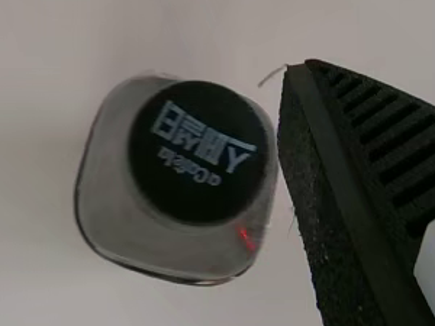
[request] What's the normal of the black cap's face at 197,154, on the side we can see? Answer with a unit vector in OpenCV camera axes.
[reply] x=0.21, y=-0.11, z=-0.97
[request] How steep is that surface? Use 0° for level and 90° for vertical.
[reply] 2 degrees
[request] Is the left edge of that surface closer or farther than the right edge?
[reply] closer
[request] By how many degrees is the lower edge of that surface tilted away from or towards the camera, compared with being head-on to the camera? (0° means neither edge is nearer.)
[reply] towards by 7 degrees
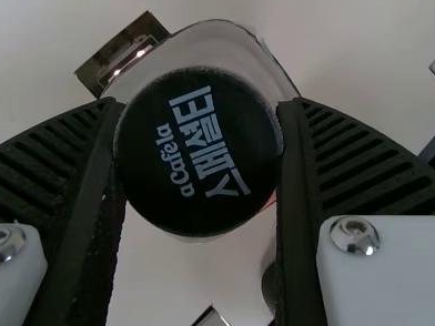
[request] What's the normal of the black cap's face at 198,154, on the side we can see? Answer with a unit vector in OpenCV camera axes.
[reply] x=-0.01, y=0.36, z=-0.93
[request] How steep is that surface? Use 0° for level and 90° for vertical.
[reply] 18 degrees
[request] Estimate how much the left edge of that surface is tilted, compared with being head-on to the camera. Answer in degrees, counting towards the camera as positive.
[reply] -3
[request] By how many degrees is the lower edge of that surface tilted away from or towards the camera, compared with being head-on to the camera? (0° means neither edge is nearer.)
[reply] away by 20 degrees
